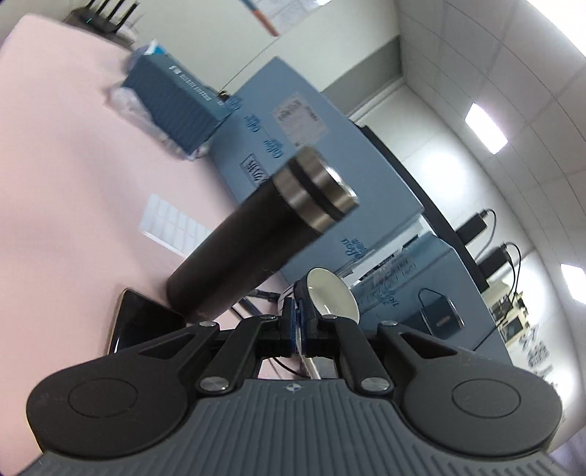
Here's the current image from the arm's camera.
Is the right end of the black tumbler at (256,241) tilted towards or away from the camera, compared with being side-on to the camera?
Towards
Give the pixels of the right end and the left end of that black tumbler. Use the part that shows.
(338,173) and (176,311)
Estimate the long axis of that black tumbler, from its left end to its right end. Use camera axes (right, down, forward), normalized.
(0.75, -0.60, -0.28)
